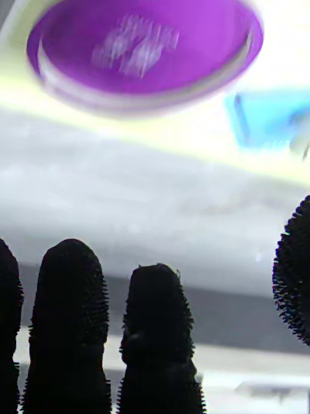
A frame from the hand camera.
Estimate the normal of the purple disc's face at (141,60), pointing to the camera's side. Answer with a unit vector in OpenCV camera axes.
x=-0.01, y=0.96, z=-0.29
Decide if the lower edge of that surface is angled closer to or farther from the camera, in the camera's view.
Farther.
